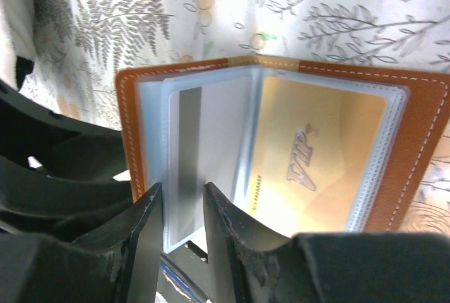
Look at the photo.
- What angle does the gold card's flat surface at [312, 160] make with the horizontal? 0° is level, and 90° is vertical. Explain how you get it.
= Normal (right, down, forward): x=-0.65, y=0.27, z=-0.71
Up: x=-0.62, y=0.32, z=-0.71
Result: 3°
